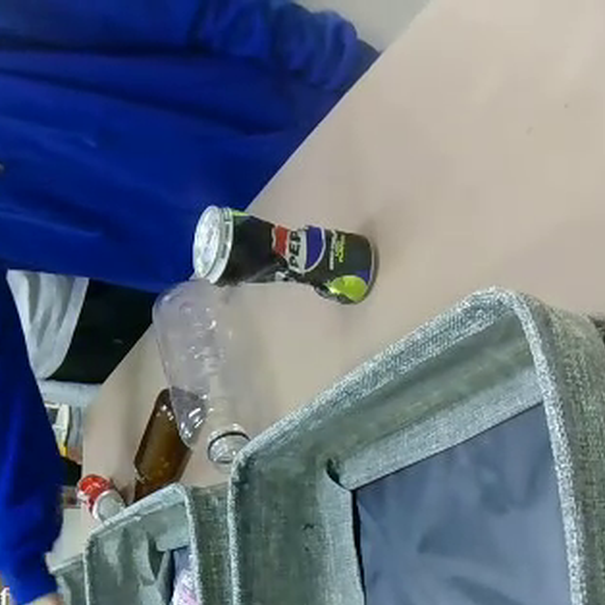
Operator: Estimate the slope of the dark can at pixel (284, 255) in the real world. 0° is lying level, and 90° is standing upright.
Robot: 85 deg
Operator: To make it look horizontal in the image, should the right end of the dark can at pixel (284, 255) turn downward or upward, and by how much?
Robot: Turn it 10 deg upward
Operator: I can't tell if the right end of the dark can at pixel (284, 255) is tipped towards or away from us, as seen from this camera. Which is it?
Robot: Away from us
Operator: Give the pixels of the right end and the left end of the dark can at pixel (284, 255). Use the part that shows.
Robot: (375, 272) and (193, 241)
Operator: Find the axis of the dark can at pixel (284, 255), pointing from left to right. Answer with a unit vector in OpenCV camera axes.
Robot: x=0.88, y=0.13, z=0.45
